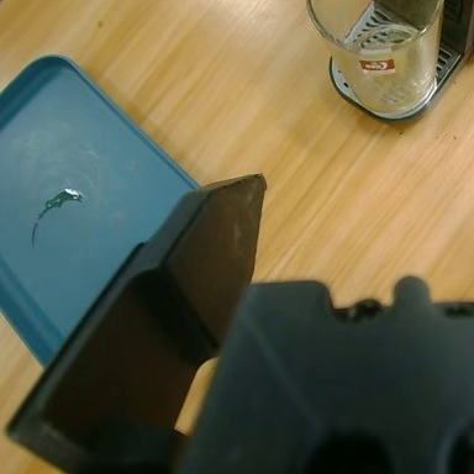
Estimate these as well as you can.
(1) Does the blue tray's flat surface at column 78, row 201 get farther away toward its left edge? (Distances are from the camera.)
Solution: yes
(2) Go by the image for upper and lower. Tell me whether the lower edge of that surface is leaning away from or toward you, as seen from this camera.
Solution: toward me
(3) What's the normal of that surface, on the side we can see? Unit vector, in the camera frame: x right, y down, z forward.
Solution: [-0.45, -0.09, -0.89]
